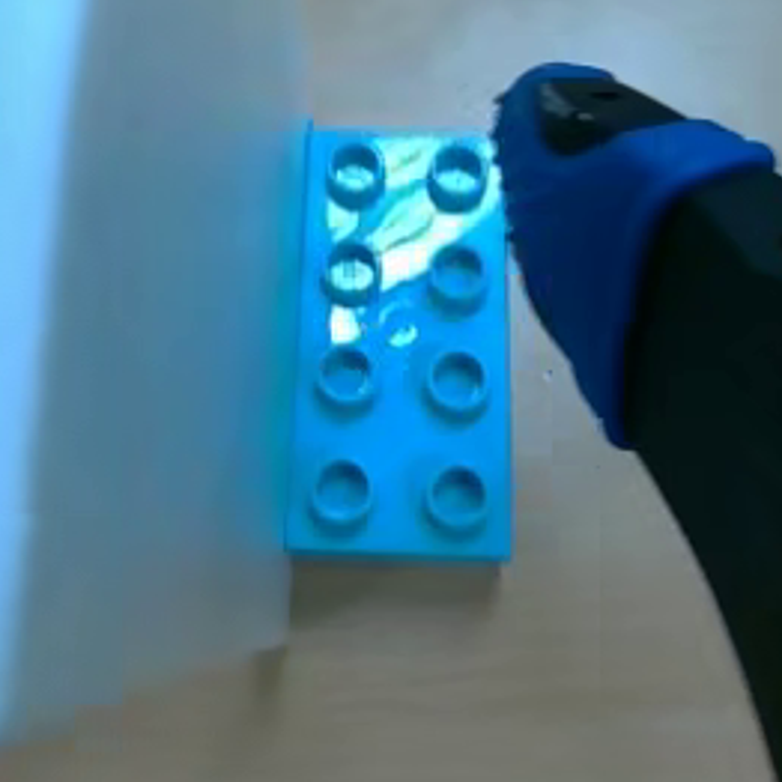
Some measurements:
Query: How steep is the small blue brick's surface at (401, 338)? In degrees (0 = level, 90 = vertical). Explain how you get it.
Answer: Normal (right, down, forward): x=0.07, y=-0.11, z=-0.99
Up: x=-0.01, y=-0.21, z=-0.98
Result: 7 deg
